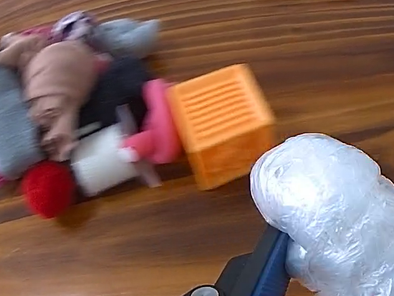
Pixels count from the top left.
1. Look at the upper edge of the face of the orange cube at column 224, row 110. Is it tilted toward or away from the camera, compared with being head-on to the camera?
away
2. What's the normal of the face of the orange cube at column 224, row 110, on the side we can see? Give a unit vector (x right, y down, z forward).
(-0.16, -0.51, -0.84)
